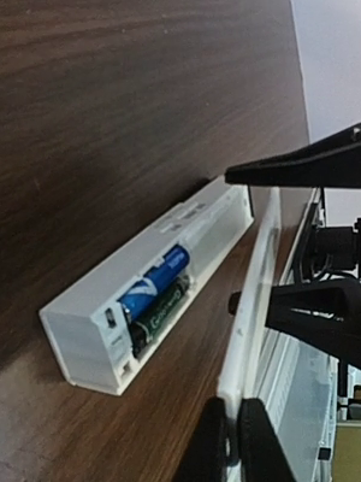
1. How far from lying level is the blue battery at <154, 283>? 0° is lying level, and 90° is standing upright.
1 deg
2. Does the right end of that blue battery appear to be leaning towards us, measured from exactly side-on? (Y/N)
N
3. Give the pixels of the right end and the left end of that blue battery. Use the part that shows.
<186, 251> and <121, 315>
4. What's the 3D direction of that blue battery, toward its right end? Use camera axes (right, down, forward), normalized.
(0.43, -0.39, 0.81)
